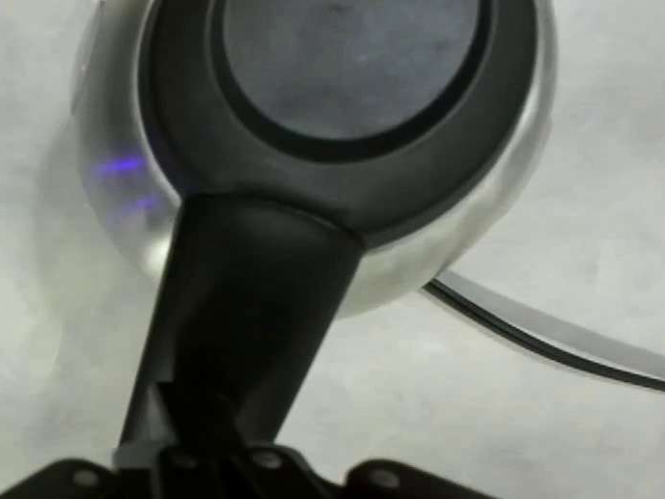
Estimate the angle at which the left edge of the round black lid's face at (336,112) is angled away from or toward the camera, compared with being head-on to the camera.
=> toward by 7°
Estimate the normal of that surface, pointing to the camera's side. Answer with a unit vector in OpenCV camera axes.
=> (0.13, 0.09, -0.99)
